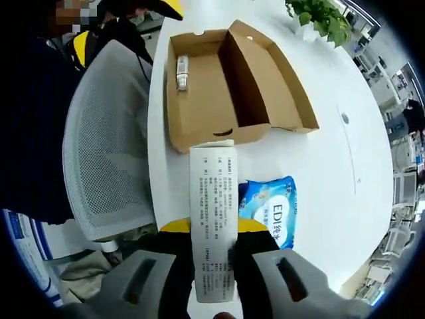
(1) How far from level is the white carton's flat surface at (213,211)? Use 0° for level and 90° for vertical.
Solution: 1°
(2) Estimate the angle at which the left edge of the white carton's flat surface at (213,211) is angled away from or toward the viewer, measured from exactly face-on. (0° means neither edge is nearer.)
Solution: 1° toward the viewer
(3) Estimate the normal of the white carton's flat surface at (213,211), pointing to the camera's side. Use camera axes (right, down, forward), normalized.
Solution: x=0.01, y=-0.15, z=-0.99
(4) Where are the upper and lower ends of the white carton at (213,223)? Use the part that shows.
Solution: (212,139) and (215,303)
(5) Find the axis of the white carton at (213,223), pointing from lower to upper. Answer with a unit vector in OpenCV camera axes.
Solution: x=-0.02, y=-0.99, z=0.16
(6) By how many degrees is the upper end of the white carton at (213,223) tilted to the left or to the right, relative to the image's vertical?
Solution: 1° to the left
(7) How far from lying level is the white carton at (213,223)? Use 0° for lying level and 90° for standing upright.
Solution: 0°
